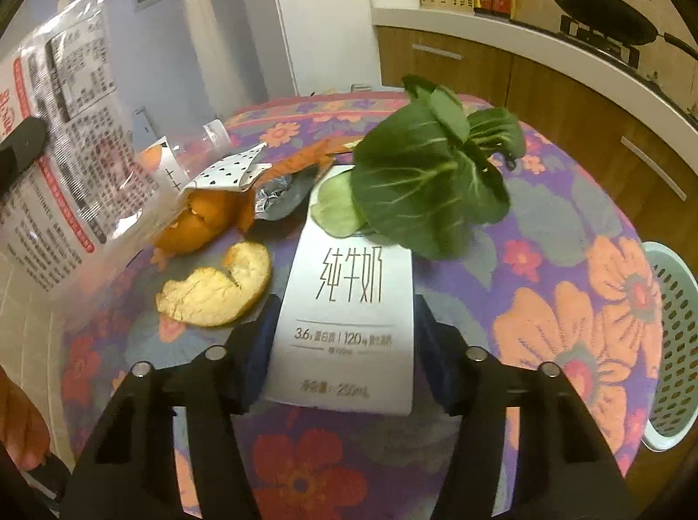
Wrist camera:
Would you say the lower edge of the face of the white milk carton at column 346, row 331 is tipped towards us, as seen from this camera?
Yes.
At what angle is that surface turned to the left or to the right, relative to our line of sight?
To the left by 5 degrees.
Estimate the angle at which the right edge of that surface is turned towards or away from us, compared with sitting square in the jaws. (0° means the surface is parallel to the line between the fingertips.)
Towards us by 5 degrees.
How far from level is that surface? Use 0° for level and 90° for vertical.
4 degrees.
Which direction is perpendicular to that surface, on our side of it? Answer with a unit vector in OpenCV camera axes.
x=-0.08, y=-0.57, z=-0.82
